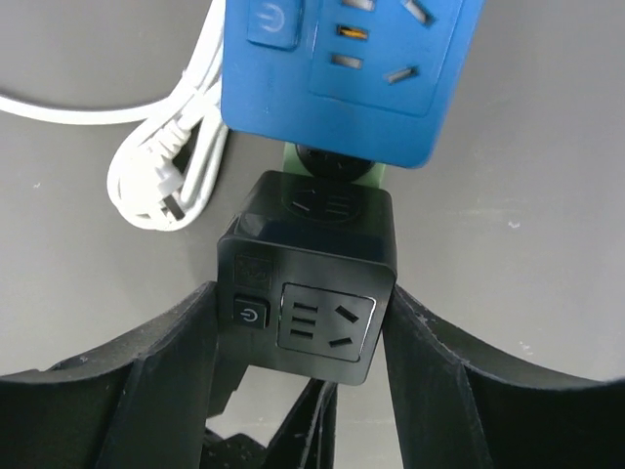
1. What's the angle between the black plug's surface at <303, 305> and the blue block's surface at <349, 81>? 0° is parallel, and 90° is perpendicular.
3 deg
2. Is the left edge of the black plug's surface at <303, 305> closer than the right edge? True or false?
false
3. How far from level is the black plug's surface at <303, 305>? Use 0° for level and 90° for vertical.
2 deg
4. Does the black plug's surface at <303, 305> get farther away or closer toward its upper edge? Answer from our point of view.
closer
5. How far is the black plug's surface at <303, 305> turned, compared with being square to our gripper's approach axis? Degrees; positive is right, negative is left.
-11
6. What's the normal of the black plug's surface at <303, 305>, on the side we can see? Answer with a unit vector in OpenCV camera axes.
x=-0.16, y=0.39, z=-0.91
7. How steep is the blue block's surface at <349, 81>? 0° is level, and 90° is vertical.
5 deg
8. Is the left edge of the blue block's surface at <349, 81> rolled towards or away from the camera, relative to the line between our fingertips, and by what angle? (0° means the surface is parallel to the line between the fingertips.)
10 deg away
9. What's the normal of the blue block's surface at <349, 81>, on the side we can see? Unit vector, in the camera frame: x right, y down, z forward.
x=-0.17, y=0.44, z=-0.88
